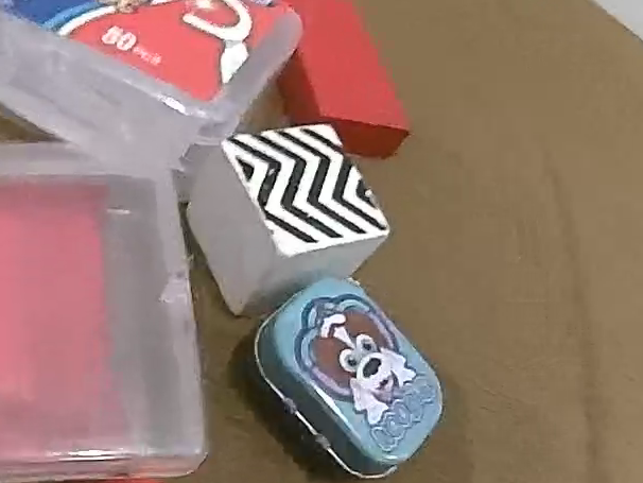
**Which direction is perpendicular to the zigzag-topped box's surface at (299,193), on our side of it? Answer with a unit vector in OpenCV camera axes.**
(0.43, -0.53, -0.73)

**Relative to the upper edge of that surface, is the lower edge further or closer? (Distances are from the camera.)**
closer

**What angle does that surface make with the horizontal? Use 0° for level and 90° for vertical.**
1 degree

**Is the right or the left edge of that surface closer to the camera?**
the left edge

